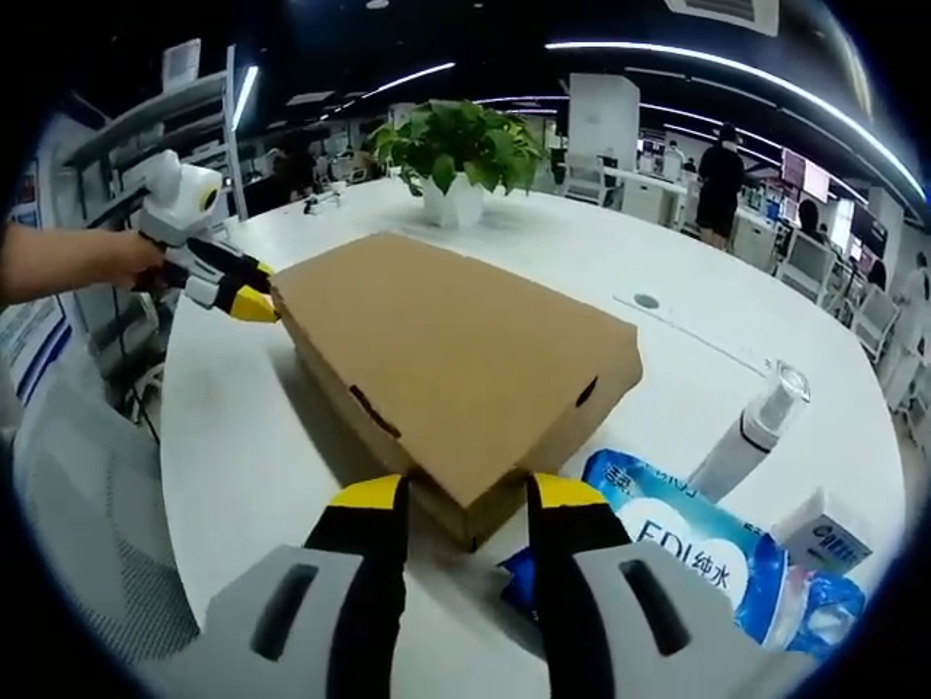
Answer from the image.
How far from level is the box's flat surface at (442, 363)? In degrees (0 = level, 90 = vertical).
1°.
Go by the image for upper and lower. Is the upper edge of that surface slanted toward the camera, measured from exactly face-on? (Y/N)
N
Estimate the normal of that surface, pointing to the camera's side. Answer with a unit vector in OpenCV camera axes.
(-0.05, -0.77, -0.64)
